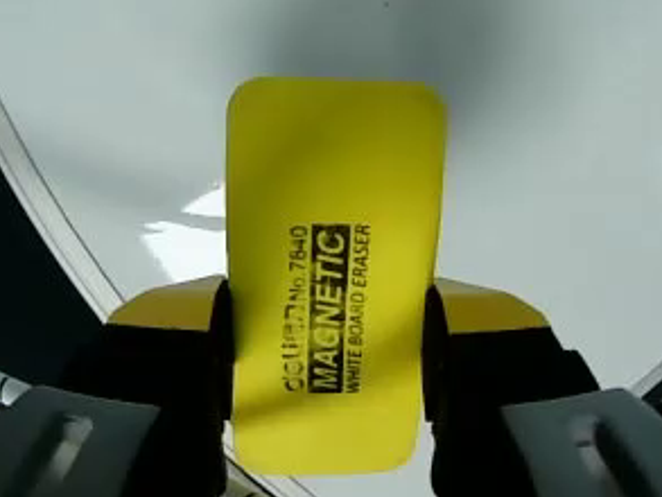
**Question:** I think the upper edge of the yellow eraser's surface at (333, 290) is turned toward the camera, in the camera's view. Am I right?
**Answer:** yes

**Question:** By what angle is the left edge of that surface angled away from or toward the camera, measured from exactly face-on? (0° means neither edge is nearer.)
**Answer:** 4 degrees toward the camera

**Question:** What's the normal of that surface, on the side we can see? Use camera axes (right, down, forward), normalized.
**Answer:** (0.06, 0.29, -0.96)

